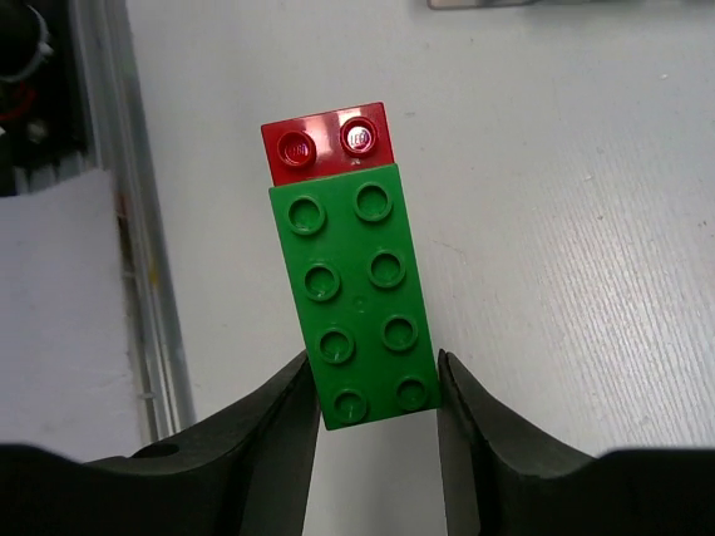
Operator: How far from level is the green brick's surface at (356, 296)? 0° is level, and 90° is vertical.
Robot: 26°.
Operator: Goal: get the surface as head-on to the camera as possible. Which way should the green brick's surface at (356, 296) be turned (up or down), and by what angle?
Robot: Turn it up by 8°.
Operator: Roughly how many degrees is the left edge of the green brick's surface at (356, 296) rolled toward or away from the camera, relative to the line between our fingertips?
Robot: Toward by 4°.
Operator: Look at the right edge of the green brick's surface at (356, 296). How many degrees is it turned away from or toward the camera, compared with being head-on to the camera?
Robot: Toward by 1°.
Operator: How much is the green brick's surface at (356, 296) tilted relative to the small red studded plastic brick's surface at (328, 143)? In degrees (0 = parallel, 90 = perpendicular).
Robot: 8°.
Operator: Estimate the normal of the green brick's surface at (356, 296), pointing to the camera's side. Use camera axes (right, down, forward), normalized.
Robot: (-0.02, 0.09, -1.00)
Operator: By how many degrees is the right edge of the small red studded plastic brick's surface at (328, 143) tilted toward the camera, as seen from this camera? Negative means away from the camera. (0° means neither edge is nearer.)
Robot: 5
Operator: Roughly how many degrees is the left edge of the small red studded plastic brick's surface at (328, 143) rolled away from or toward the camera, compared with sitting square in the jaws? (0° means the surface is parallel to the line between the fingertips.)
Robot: Toward by 3°.
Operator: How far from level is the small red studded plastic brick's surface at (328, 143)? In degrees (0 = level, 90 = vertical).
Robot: 21°.
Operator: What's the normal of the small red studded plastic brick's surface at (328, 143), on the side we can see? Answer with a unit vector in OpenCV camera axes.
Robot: (-0.03, -0.05, -1.00)
